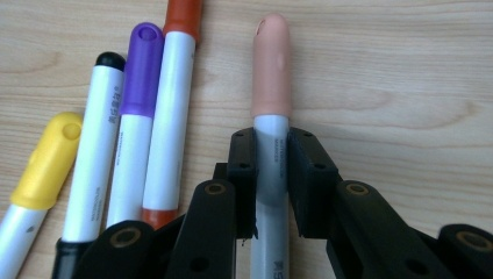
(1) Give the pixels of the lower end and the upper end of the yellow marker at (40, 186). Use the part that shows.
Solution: (4, 277) and (68, 111)
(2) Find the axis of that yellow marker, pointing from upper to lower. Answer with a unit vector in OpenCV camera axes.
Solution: [-0.33, 0.94, -0.03]
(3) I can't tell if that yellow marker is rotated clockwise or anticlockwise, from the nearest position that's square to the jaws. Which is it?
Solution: clockwise
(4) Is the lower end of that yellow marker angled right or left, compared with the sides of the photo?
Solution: left
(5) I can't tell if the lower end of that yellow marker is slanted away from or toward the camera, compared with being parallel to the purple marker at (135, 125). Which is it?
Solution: away from the camera
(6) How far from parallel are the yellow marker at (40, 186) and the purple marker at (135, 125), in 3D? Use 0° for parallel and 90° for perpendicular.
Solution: 17 degrees
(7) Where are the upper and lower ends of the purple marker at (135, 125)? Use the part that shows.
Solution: (147, 22) and (124, 227)
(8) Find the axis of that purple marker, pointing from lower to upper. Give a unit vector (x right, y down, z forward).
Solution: [0.06, -0.99, 0.11]
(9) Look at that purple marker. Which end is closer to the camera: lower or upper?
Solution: the lower end
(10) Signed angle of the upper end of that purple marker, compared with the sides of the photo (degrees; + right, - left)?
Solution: 6
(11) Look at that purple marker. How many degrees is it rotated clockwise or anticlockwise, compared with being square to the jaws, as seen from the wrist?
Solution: 3 degrees clockwise
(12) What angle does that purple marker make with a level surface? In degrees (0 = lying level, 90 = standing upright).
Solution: 1 degree
